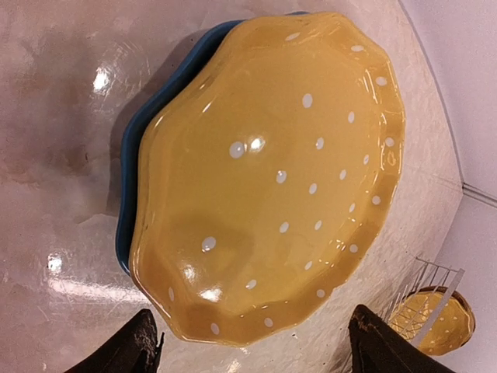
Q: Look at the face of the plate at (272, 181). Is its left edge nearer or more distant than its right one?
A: nearer
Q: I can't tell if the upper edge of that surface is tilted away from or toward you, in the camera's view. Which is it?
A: toward me
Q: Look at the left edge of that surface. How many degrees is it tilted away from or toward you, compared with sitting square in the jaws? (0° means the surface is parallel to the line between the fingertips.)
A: 34 degrees toward me
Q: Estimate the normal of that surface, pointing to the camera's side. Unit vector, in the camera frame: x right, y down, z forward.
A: (0.56, 0.34, -0.75)
